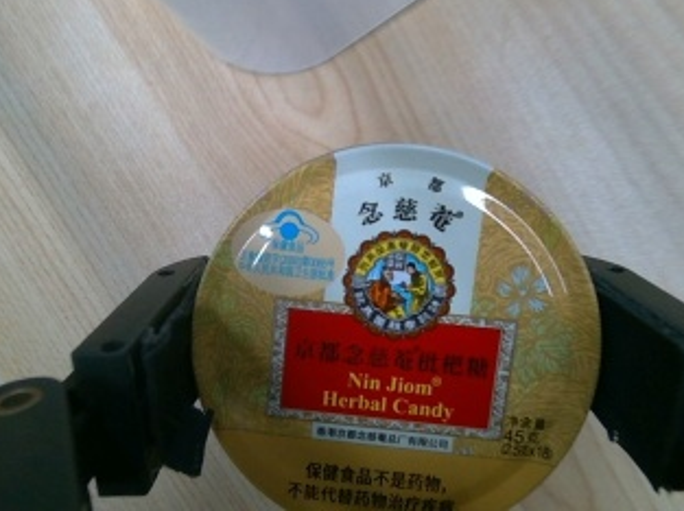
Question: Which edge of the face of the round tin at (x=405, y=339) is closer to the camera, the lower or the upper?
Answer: the upper edge

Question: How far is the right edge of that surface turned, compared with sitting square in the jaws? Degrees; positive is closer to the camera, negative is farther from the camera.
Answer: 4

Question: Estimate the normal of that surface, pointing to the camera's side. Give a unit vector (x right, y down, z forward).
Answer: [-0.06, 0.09, -0.99]

